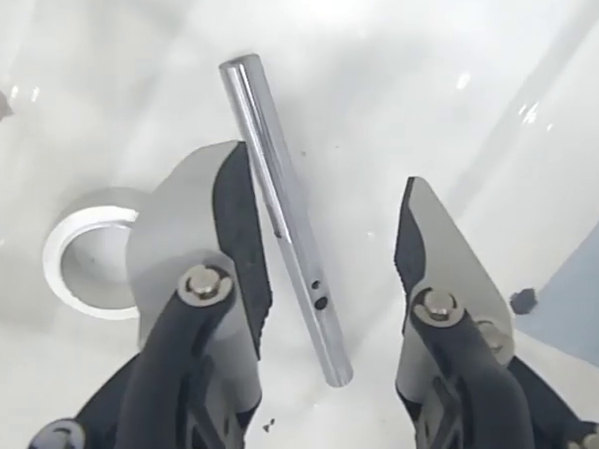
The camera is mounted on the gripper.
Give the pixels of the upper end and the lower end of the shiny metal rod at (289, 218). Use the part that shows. (239, 56) and (342, 386)
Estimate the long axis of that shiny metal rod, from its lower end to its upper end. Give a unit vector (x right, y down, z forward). [-0.26, -0.84, -0.47]
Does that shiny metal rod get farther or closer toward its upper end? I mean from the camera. Closer.
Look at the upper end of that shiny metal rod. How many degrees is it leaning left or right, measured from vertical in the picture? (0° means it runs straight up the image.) Left by 17°.
